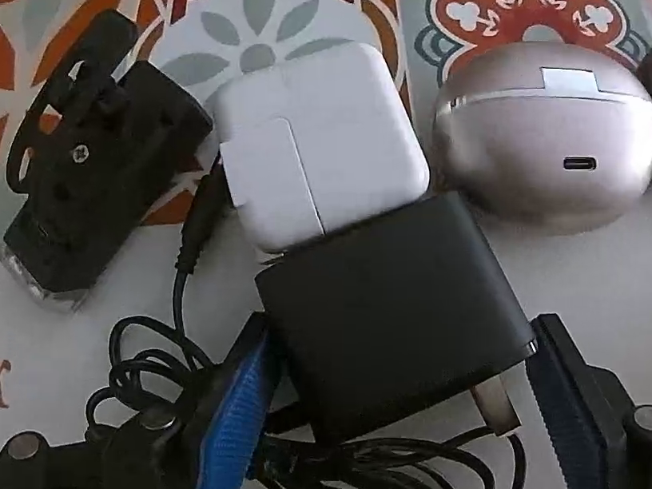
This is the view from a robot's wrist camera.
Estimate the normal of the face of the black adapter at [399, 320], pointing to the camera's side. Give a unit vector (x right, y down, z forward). (-0.14, -0.12, -0.98)
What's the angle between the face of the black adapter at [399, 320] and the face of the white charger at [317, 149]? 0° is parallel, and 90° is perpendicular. 5 deg
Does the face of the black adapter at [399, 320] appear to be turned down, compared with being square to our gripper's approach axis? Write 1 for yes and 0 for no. 0
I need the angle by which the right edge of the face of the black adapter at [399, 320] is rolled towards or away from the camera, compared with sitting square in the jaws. 0 deg
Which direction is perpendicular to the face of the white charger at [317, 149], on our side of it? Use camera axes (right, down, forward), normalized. (-0.06, -0.16, -0.98)
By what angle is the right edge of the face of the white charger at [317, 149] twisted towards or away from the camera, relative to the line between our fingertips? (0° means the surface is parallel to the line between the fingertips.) 5 deg away
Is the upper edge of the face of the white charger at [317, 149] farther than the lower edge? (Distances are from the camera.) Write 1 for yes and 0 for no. 1
